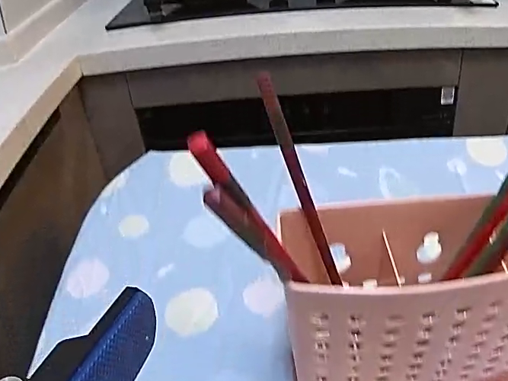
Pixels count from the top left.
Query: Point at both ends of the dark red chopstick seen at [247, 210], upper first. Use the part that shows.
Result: [192, 134] and [304, 284]
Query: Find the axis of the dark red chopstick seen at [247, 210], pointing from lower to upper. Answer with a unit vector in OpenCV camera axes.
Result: [-0.40, -0.58, -0.71]
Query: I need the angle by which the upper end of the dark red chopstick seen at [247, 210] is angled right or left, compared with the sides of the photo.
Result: 37° left
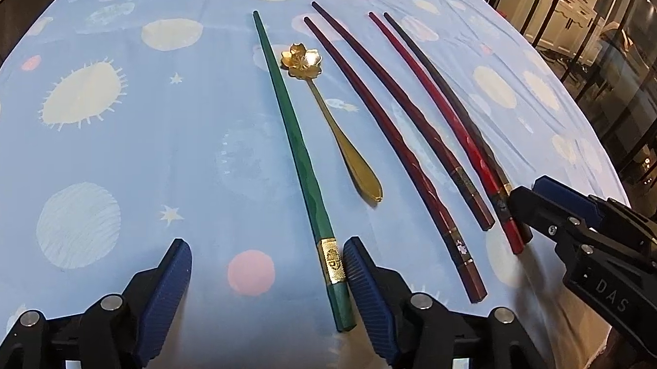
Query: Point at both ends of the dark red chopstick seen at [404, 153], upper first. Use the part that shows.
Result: [304, 18] and [480, 301]
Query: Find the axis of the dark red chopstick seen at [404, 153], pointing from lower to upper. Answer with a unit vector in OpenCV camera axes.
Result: [-0.38, -0.82, 0.42]
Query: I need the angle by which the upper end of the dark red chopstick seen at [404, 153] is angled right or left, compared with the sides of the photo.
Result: 32° left
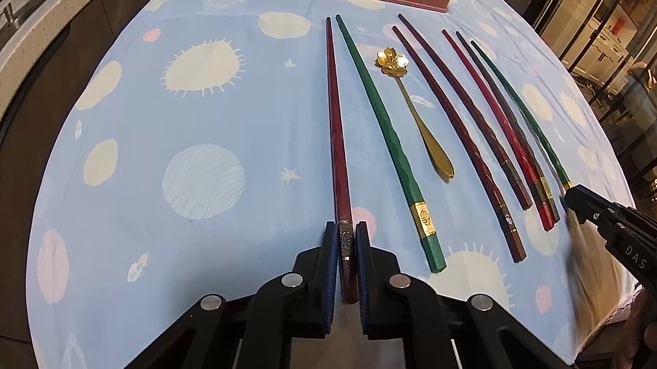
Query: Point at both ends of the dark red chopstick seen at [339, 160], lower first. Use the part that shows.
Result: [351, 303] and [327, 17]
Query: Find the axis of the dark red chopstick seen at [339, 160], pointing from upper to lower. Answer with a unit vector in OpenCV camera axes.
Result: [0.05, 0.89, -0.46]
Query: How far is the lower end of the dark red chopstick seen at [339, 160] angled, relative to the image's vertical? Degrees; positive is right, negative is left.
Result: 5
